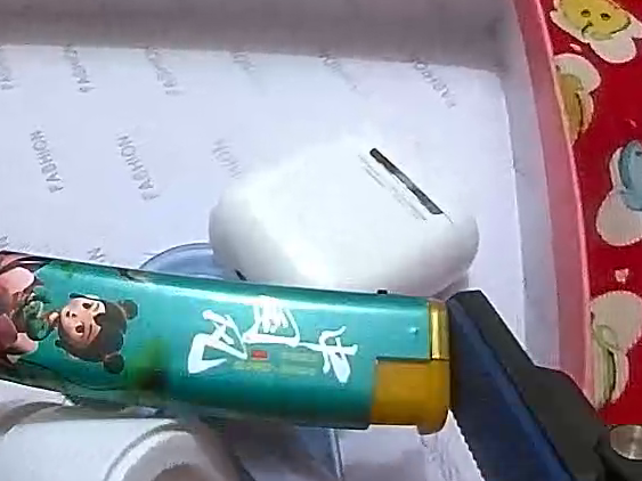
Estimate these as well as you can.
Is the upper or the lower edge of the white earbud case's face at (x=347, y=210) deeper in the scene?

The upper edge

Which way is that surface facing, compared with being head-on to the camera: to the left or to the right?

To the right

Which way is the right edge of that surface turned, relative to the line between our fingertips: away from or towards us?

Away from us

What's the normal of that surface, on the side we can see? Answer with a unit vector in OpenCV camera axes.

[0.29, -0.58, -0.76]

